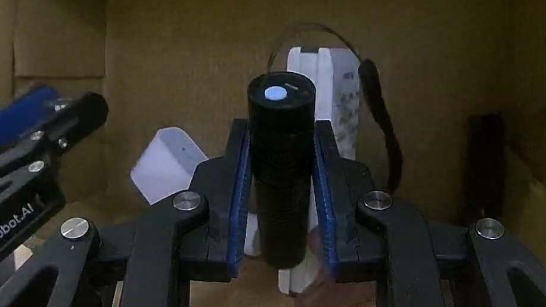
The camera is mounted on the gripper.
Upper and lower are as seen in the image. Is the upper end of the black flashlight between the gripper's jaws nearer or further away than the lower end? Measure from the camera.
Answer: Nearer
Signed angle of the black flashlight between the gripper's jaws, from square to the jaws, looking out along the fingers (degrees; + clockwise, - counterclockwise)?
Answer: -1
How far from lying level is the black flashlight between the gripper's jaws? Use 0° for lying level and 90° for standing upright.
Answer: 46°
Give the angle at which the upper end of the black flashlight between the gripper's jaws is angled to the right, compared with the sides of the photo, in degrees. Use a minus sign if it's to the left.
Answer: -2
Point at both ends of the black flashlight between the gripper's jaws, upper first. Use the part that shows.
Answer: <280, 72> and <285, 270>
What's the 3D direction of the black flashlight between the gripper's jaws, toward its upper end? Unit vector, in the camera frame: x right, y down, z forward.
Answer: (-0.03, -0.73, -0.68)
